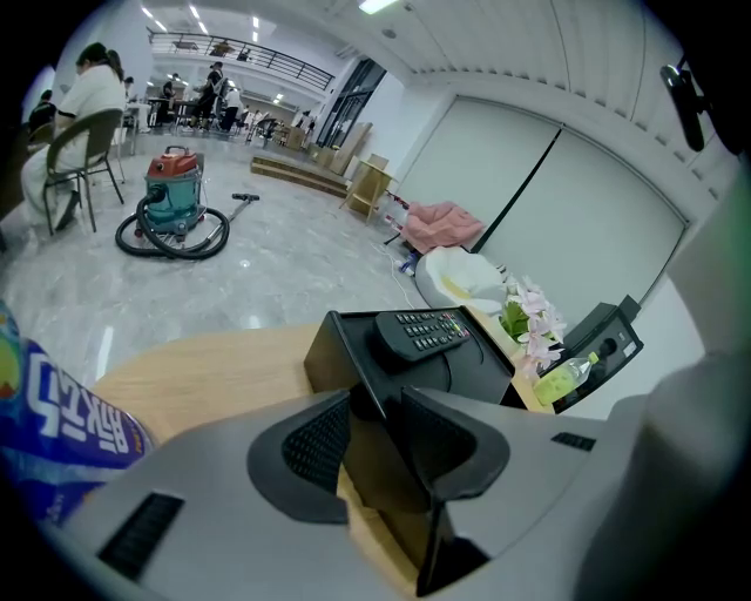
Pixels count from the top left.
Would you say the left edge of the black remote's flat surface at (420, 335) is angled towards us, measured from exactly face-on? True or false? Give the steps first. Normal (right, down, forward): (0.50, -0.69, -0.52)
Result: True.
